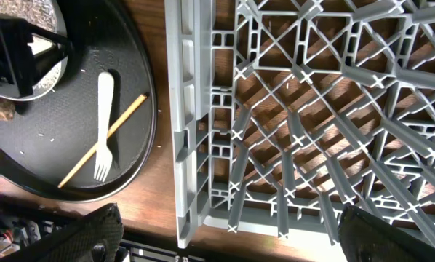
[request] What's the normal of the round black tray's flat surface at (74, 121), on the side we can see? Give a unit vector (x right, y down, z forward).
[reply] (-0.24, 0.32, -0.91)
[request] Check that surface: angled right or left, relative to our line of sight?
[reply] Left
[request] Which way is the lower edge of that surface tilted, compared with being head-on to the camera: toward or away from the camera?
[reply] Away
